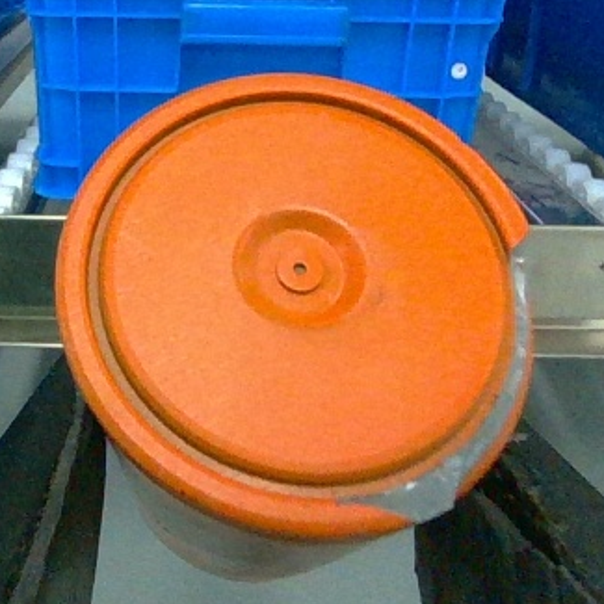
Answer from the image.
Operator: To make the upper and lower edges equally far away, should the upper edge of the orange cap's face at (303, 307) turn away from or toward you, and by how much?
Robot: Turn it 7° toward me
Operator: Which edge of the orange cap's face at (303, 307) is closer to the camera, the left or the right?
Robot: Left
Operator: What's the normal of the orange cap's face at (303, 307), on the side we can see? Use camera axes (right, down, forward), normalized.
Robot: (0.16, -0.12, -0.98)
